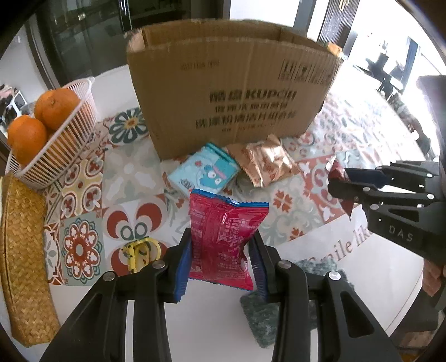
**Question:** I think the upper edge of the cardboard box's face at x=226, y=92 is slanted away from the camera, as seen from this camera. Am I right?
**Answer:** No

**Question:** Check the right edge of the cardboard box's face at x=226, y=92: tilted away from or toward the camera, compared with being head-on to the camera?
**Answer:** Away

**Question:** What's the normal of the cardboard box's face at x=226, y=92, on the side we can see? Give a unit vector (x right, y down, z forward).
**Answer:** [0.28, 0.86, -0.43]

